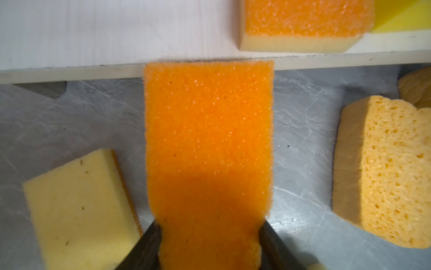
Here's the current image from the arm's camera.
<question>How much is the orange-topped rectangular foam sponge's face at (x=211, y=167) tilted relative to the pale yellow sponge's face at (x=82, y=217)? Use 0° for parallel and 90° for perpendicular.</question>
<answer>6°</answer>
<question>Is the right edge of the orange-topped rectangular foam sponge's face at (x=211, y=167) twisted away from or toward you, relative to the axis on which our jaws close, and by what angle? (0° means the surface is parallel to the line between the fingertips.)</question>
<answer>0°</answer>
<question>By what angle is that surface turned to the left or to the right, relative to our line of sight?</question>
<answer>1° right</answer>
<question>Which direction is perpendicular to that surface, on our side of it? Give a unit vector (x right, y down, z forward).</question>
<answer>[0.05, 0.01, -1.00]</answer>
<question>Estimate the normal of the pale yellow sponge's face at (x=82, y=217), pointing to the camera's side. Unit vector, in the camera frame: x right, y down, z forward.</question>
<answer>[0.08, -0.09, -0.99]</answer>
